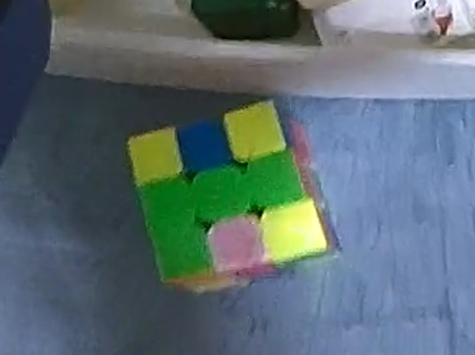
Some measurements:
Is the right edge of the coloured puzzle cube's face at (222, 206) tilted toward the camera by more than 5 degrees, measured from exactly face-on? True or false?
true
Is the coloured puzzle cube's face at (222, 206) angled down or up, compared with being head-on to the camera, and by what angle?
up by 7 degrees
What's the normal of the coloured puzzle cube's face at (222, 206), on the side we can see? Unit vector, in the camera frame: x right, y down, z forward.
[-0.24, -0.15, -0.96]
